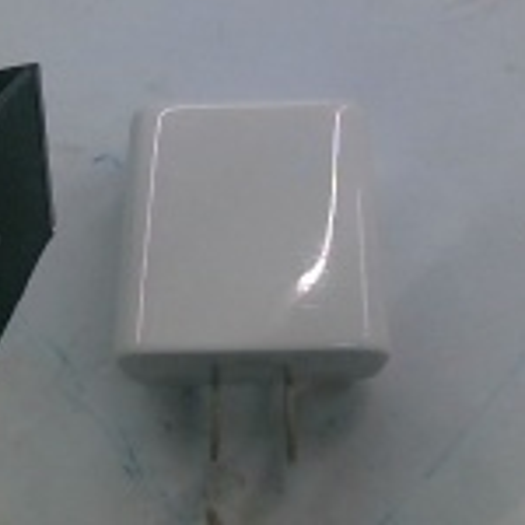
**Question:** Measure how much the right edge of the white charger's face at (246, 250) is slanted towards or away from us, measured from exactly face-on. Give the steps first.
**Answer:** Normal (right, down, forward): [0.01, -0.33, -0.94]
Result: 0°

